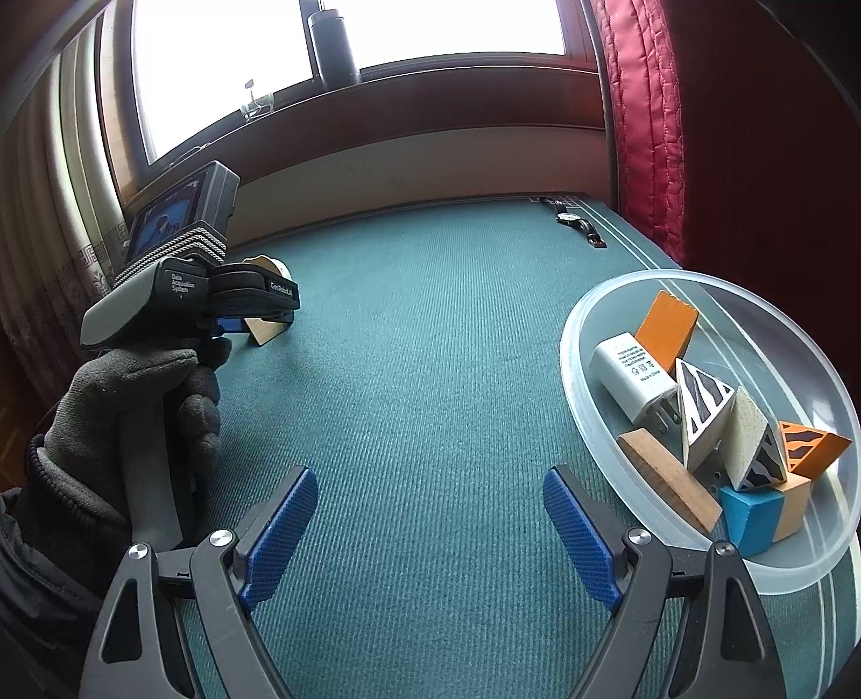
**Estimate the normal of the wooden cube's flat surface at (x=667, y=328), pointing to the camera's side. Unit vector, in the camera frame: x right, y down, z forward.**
(-0.70, -0.26, -0.67)

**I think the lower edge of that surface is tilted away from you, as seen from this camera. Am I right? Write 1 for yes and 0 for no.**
0

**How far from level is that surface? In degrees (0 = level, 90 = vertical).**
44 degrees

